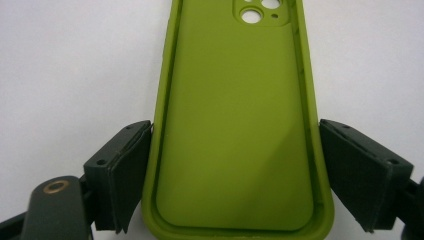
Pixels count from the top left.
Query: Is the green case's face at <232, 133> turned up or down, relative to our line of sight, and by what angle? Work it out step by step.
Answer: Normal (right, down, forward): (0.00, -0.37, -0.93)
Result: Up by 18 deg
